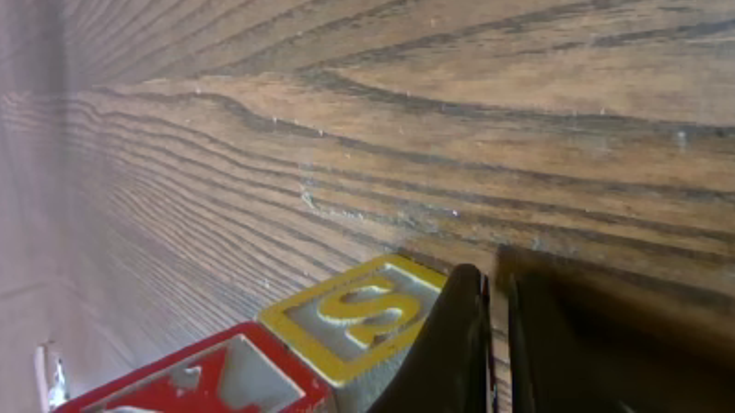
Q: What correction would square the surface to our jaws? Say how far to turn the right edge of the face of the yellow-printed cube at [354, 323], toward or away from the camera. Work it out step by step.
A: Normal (right, down, forward): (-0.12, -0.94, -0.31)
Line between the fingertips: (0.97, 0.03, -0.24)
Result: turn it 4 degrees away from the camera
